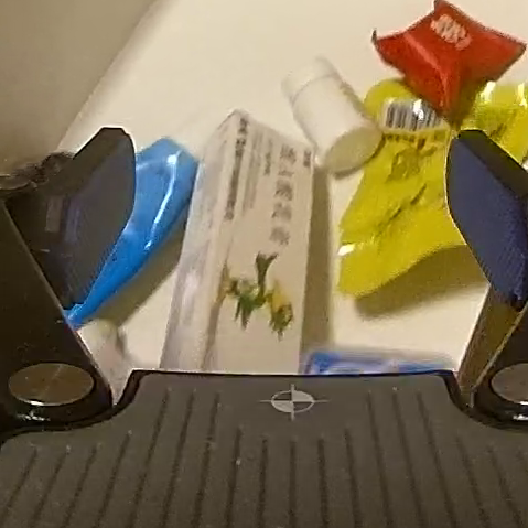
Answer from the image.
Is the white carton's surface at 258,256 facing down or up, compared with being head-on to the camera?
up

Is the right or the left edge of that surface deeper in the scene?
right

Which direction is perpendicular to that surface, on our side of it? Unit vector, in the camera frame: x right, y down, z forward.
x=0.52, y=-0.44, z=-0.73

